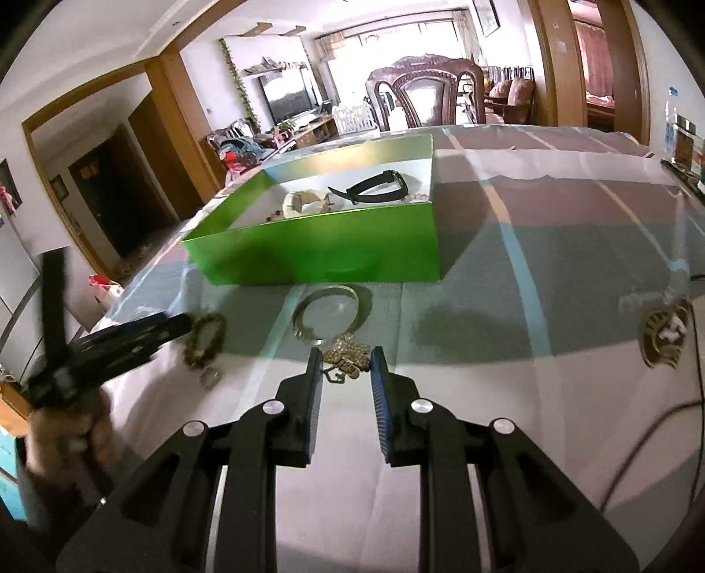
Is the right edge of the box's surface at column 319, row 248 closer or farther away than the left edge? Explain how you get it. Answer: Normal (right, down, forward): x=-0.25, y=0.72, z=-0.65
Result: Closer
